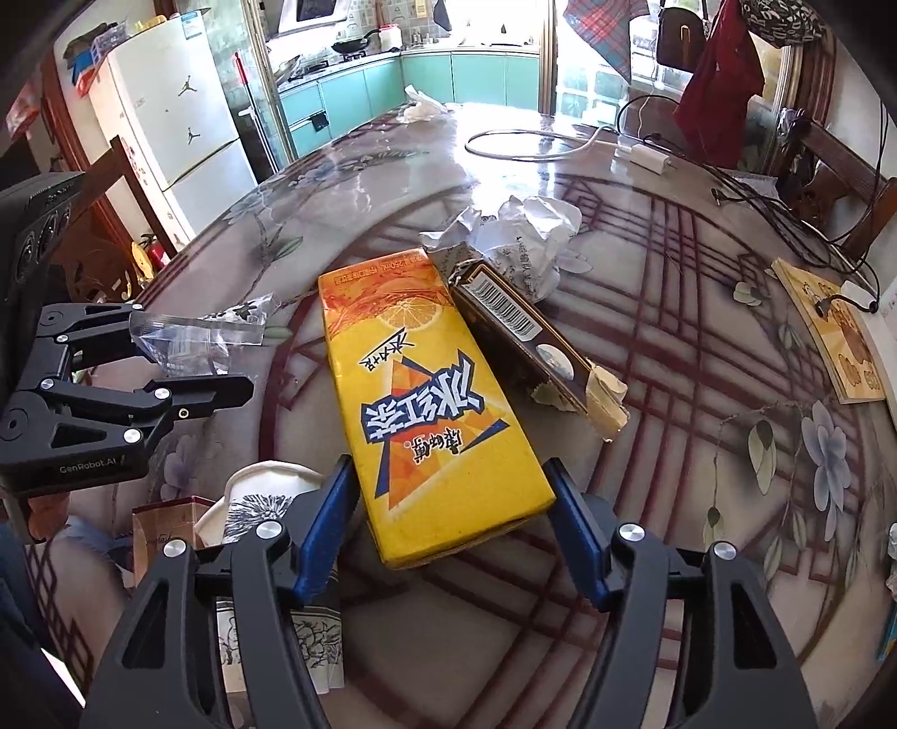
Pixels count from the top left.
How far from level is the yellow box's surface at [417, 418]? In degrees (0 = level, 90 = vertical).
3°

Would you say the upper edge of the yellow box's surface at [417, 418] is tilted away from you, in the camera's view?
yes

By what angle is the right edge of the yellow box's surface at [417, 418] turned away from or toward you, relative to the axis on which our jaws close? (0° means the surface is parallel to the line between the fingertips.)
2° toward me

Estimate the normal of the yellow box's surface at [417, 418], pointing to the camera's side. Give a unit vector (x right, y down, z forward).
x=-0.03, y=-0.59, z=-0.81

